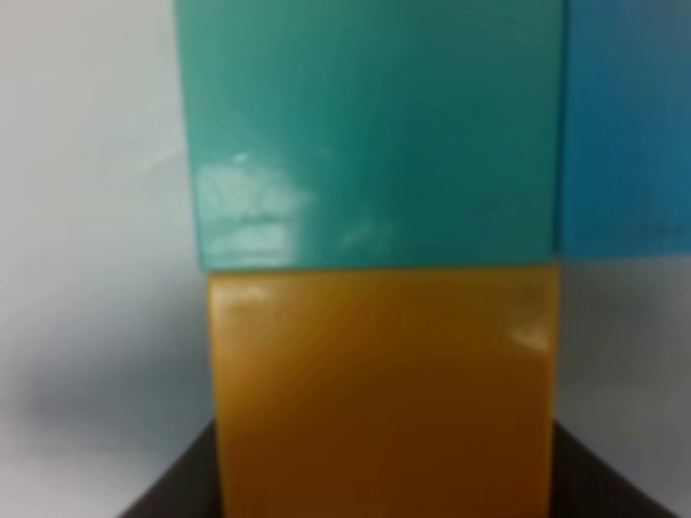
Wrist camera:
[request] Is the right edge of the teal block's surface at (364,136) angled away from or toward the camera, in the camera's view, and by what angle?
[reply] 0 degrees.
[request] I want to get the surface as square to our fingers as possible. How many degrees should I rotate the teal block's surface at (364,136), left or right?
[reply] Turn it right by 4 degrees.
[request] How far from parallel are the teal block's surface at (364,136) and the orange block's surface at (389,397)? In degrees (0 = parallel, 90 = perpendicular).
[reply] 2 degrees.
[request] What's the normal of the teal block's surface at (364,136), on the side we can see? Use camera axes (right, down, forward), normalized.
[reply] [-0.04, 0.21, -0.98]
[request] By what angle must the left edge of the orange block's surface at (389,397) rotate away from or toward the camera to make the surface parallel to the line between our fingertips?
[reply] Turn it toward the camera by 3 degrees.
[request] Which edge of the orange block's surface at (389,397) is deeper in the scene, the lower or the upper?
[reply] Lower.
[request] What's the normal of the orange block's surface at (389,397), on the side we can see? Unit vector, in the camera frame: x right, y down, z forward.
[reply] [-0.02, 0.20, -0.98]
